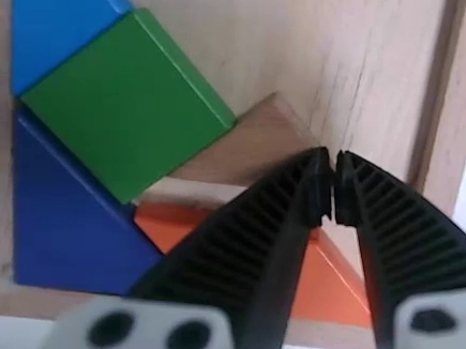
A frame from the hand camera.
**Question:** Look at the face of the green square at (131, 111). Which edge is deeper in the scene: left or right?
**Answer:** the left edge

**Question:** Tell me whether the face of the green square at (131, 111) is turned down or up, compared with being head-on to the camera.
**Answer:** down

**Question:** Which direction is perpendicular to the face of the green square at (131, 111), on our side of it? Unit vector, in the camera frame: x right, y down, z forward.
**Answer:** (-0.17, 0.43, -0.88)

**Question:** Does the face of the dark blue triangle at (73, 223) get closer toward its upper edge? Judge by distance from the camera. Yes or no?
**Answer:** yes

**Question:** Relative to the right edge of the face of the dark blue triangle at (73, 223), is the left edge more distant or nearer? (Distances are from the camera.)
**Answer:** more distant

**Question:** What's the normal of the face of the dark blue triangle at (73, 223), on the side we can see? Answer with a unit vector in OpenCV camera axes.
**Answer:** (-0.18, 0.45, -0.88)

